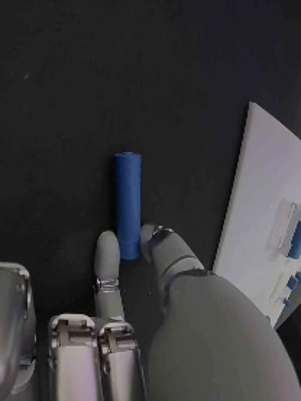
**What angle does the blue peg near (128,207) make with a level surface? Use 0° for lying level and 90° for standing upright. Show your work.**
Ends: lower (128,261); upper (128,152)
Axis, upper to lower (right, down, forward): x=-0.05, y=0.93, z=0.37
Up: x=0.49, y=0.27, z=-0.83
Result: 4°

